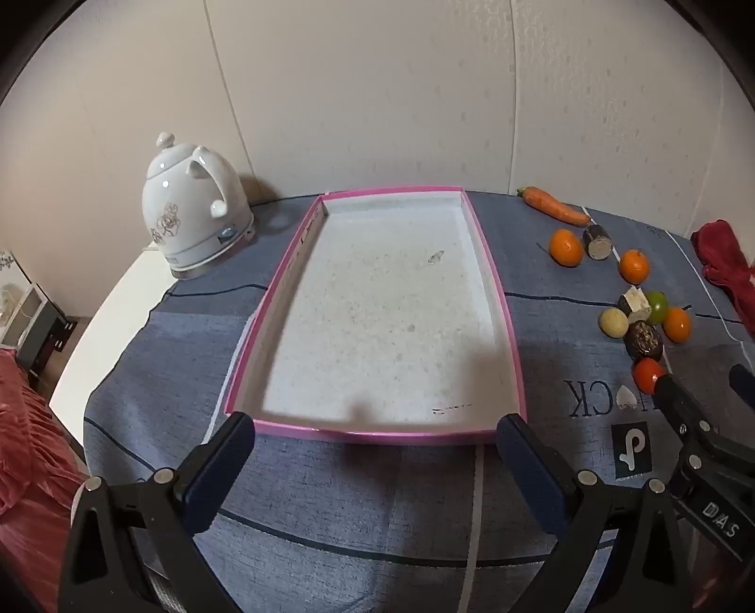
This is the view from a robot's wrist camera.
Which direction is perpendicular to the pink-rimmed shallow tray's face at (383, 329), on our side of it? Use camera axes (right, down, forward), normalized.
x=-0.12, y=-0.68, z=-0.73
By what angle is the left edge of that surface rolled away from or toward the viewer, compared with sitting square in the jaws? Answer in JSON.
{"direction": "away", "degrees": 8}
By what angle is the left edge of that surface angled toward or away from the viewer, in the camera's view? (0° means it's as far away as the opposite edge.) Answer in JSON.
{"direction": "away", "degrees": 8}
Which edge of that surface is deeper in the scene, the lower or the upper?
upper
